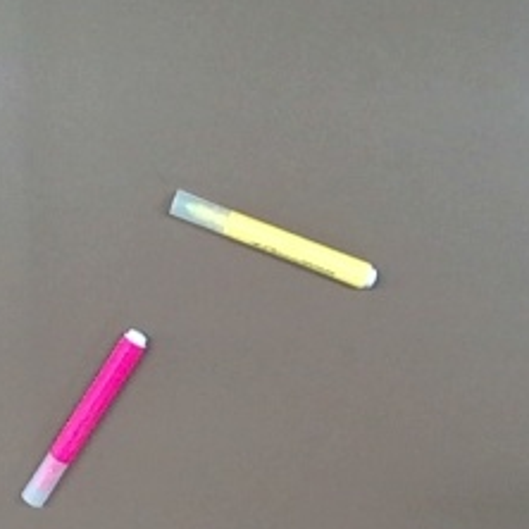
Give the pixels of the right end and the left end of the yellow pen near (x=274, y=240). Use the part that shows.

(x=375, y=281) and (x=172, y=200)

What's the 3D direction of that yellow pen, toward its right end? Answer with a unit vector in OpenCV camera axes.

[0.93, 0.37, 0.04]

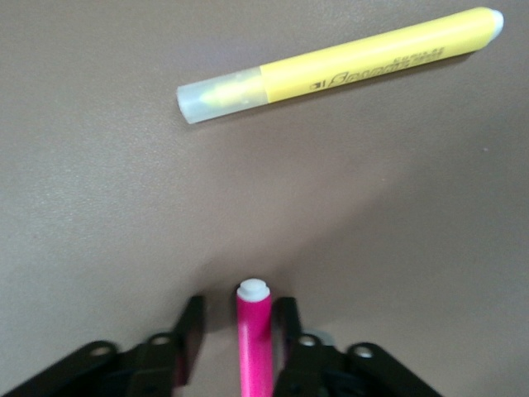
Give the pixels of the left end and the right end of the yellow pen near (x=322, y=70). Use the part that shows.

(x=179, y=107) and (x=503, y=23)

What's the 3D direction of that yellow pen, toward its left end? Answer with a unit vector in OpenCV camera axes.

[-0.97, 0.24, 0.05]

